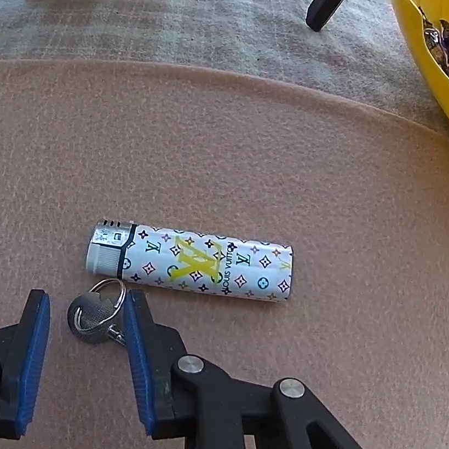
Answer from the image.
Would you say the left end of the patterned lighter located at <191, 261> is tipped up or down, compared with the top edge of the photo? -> up
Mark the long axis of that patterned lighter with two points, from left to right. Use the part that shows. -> <88, 246> and <293, 275>
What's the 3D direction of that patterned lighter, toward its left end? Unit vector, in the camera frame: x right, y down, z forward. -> (-0.98, -0.13, -0.12)
